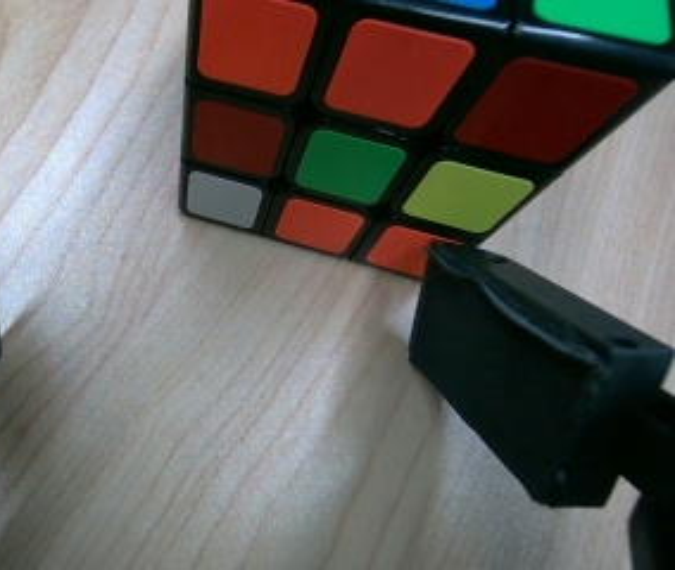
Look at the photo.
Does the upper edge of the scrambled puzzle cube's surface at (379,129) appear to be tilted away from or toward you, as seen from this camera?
Toward.

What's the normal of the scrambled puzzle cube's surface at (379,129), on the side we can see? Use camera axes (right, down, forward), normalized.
[-0.12, 0.84, -0.52]

